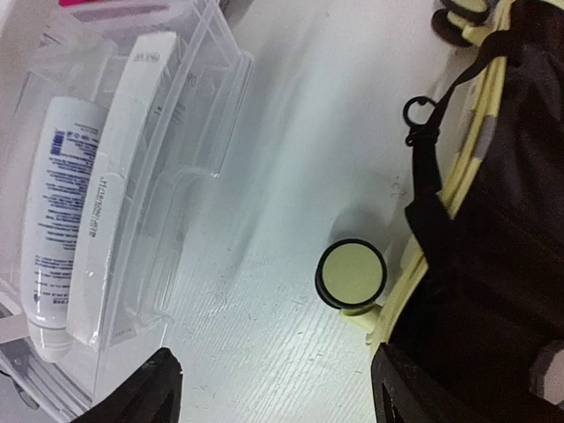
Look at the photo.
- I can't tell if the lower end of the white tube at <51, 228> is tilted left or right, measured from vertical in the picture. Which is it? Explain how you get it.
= Ends: lower <44, 361>; upper <84, 100>
Result: Left.
